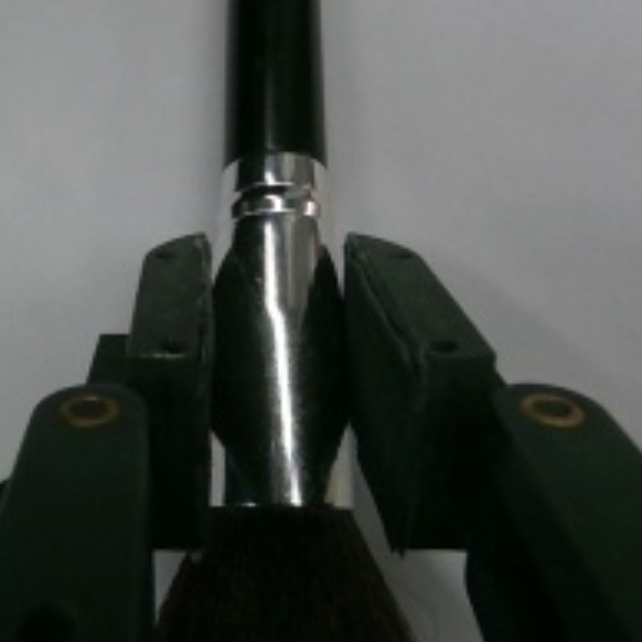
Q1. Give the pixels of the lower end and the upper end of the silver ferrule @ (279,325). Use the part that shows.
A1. (280,505) and (277,153)

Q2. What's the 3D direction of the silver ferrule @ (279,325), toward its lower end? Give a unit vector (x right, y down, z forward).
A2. x=0.02, y=0.96, z=-0.27

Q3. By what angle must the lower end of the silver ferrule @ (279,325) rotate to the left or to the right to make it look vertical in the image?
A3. 0 degrees

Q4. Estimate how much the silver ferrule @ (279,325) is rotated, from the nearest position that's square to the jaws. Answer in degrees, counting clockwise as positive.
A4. 2

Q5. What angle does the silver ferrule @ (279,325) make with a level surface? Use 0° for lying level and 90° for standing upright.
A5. 0 degrees

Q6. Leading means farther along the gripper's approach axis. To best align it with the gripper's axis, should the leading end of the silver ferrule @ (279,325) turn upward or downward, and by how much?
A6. turn it 51 degrees downward

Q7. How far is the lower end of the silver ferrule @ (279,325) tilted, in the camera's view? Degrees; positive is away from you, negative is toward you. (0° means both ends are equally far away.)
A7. -16

